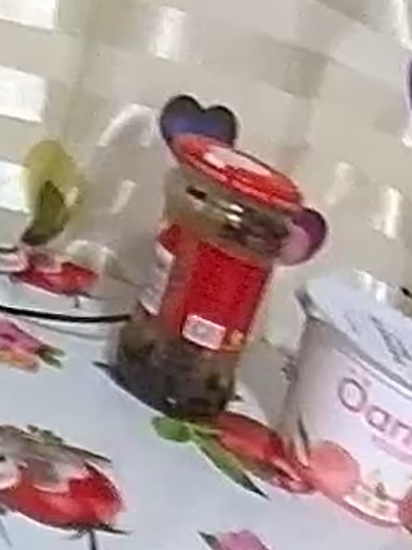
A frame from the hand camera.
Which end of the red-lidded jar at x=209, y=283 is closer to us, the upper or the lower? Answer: Upper
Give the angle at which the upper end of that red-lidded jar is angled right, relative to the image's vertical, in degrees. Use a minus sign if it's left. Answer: 19
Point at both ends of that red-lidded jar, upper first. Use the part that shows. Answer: x=250, y=155 and x=161, y=411
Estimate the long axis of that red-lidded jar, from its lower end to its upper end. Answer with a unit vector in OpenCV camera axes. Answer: (0.37, -0.88, -0.29)
